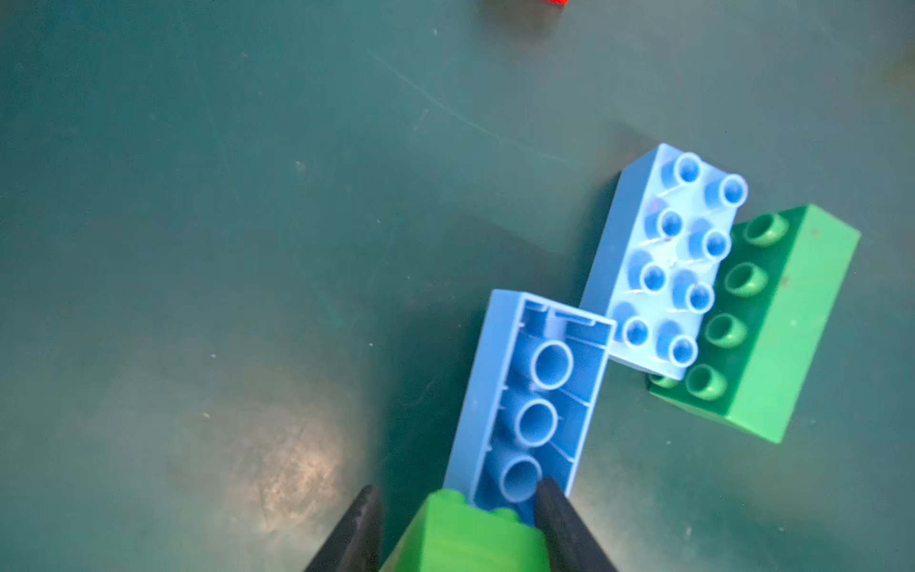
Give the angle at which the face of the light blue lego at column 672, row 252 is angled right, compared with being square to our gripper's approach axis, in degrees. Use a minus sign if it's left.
5
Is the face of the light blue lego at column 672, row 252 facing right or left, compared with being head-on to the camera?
right
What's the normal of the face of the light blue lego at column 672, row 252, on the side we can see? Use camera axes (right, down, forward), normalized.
x=0.11, y=-0.04, z=-0.99
